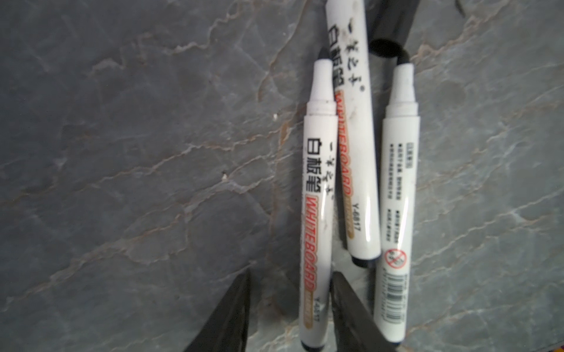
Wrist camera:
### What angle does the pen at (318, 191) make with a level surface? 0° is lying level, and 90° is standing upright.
1°.

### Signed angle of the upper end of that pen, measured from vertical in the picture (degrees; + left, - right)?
-3

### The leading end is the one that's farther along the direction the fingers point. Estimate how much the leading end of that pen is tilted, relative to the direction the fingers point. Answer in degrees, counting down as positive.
-73

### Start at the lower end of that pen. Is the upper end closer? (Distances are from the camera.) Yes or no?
Yes.

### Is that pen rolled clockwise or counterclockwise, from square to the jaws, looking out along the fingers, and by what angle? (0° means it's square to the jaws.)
Clockwise by 1°.

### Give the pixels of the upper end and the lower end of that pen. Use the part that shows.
(324, 48) and (311, 351)

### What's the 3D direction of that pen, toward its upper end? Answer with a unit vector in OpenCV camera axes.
x=0.02, y=-0.98, z=-0.17

